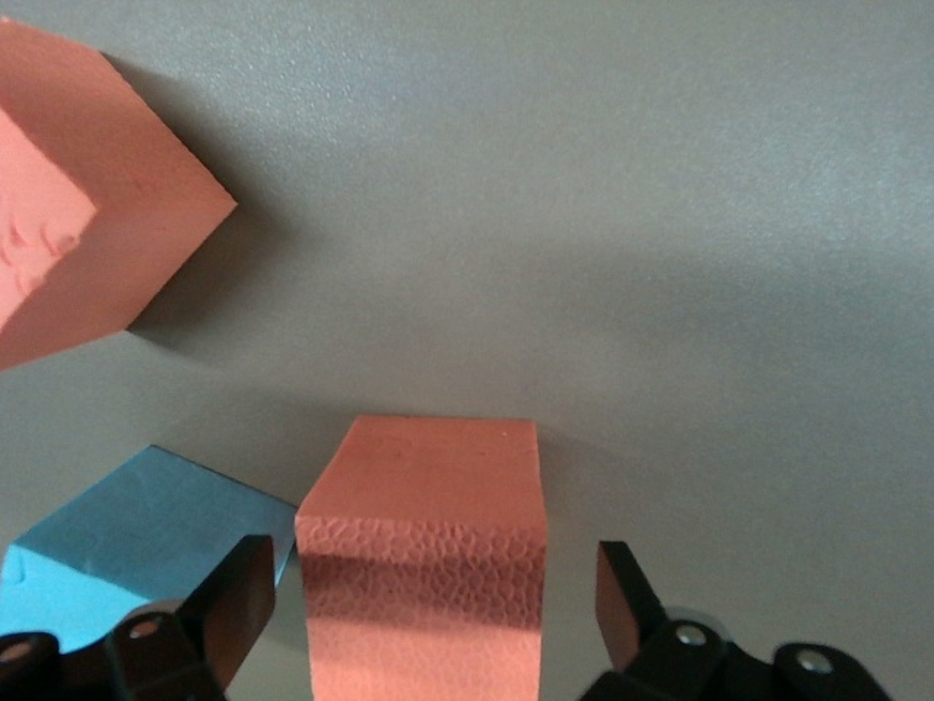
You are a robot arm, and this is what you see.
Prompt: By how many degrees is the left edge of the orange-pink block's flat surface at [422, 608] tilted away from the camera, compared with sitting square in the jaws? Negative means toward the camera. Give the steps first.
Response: Normal (right, down, forward): (-0.08, 0.26, -0.96)
Line between the fingertips: (1.00, -0.02, -0.01)
Result: 4

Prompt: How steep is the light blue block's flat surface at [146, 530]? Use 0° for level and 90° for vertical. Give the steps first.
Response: Normal (right, down, forward): (0.41, -0.86, -0.30)
Up: (-0.09, 0.27, -0.96)
Result: 89°

